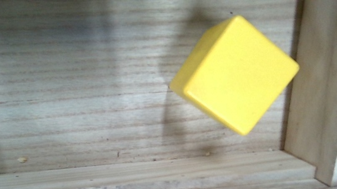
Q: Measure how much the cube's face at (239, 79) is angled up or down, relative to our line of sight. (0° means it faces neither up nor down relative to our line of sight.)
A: 2 deg down
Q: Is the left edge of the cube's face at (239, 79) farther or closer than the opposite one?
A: closer
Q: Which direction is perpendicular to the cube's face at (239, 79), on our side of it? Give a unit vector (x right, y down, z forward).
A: [0.18, 0.07, -0.98]
